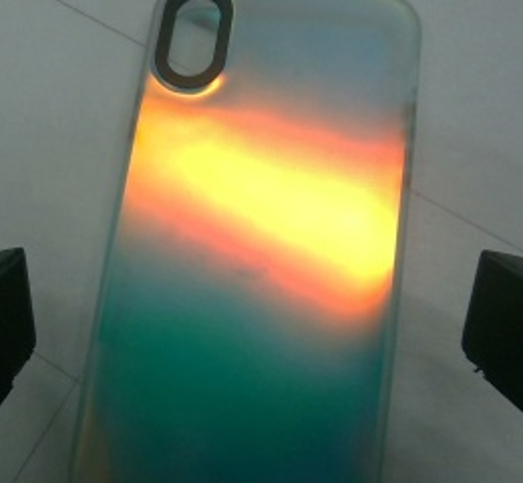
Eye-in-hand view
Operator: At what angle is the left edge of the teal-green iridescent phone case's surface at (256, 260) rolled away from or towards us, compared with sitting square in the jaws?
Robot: Away by 3 deg
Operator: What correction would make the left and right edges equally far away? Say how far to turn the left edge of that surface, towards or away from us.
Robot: Turn it away from us by 4 deg
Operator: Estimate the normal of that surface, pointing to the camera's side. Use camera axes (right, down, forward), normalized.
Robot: [0.07, -0.16, -0.98]
